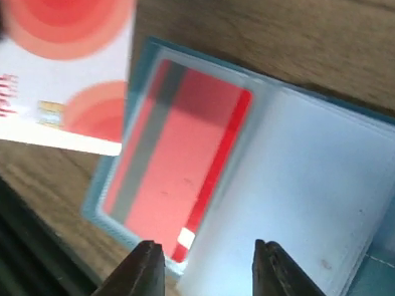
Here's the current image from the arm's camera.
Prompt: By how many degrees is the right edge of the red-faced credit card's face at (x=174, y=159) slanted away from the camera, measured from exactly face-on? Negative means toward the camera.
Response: -33

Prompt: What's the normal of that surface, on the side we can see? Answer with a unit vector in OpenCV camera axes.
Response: (-0.49, -0.08, -0.87)

